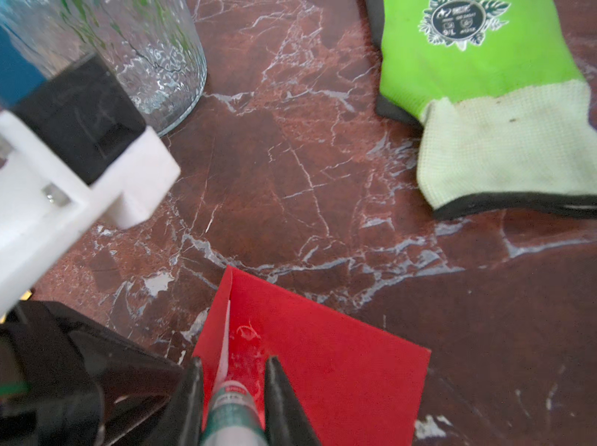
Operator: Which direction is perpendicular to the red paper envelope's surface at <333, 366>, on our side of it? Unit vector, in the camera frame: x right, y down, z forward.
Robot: x=-0.07, y=-0.30, z=-0.95
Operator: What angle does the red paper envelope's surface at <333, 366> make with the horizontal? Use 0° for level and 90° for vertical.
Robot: 5°
